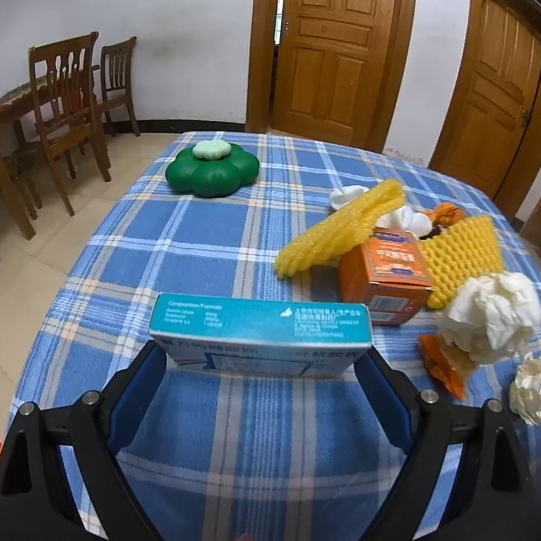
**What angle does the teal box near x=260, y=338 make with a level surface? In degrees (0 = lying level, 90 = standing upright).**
4 degrees

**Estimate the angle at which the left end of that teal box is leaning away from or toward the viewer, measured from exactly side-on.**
Away from the viewer by 2 degrees

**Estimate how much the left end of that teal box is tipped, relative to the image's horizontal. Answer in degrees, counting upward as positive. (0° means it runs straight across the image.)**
2

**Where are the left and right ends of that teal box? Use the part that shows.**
x=148, y=329 and x=372, y=338

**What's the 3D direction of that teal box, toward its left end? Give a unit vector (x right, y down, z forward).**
x=-1.00, y=-0.03, z=0.00

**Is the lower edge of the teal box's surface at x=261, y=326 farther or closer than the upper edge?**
Closer

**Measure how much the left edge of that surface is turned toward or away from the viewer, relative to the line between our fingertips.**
0 degrees

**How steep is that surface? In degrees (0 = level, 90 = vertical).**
7 degrees

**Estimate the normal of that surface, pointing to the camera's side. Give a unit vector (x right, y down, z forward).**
x=0.04, y=-0.57, z=-0.82

